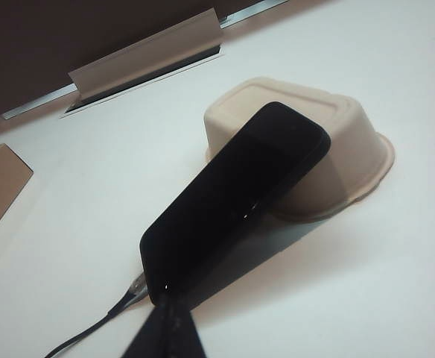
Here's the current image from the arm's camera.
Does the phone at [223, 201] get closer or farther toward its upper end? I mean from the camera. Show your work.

Ends: upper [305, 113]; lower [141, 290]
Axis, lower to upper (right, down, forward): (0.67, -0.73, -0.11)
Result: Closer.

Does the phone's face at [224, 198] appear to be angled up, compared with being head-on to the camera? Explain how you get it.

Normal (right, down, forward): (-0.63, -0.50, -0.60)
Result: Yes.

